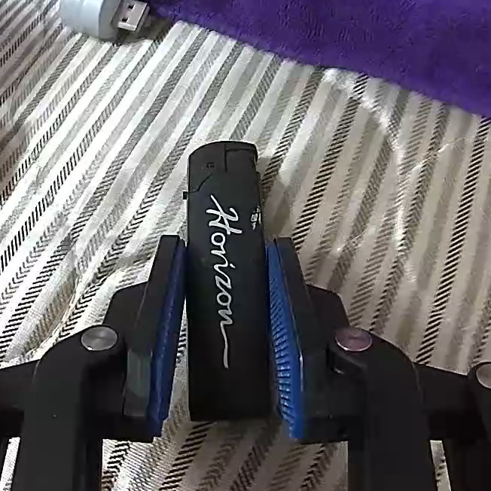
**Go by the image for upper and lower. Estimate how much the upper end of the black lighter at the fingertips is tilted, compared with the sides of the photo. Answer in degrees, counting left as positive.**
2

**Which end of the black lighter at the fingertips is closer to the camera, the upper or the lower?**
Lower.

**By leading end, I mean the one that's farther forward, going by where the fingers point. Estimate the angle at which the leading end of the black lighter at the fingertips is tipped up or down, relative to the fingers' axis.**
41 degrees up.

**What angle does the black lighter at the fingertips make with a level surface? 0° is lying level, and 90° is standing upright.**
2 degrees.

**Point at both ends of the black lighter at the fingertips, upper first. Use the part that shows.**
(221, 141) and (233, 420)

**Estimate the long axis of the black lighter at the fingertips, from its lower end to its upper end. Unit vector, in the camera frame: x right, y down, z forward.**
x=-0.06, y=-0.94, z=0.35

